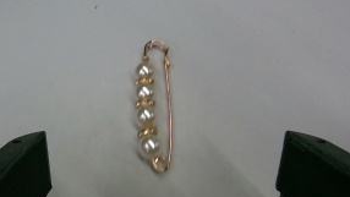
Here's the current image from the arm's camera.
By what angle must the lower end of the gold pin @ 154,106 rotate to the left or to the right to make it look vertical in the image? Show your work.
Ends: lower 156,172; upper 152,39
Result: turn it 2° to the left

